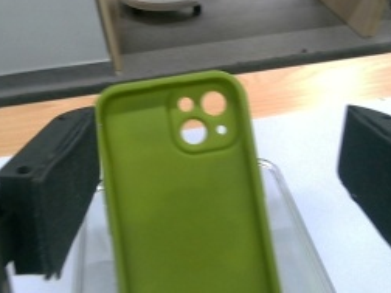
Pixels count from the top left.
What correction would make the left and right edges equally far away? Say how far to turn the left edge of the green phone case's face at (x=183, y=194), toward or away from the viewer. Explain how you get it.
Normal (right, down, forward): x=0.08, y=0.00, z=-1.00
Result: turn it 3 degrees away from the viewer

